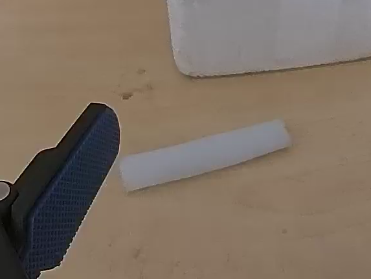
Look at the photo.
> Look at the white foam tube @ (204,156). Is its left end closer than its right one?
Yes
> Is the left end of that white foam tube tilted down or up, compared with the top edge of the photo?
Down
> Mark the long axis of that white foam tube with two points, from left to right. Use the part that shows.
(120,176) and (288,131)
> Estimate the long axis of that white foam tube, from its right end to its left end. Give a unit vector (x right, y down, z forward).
x=-0.96, y=0.25, z=-0.10
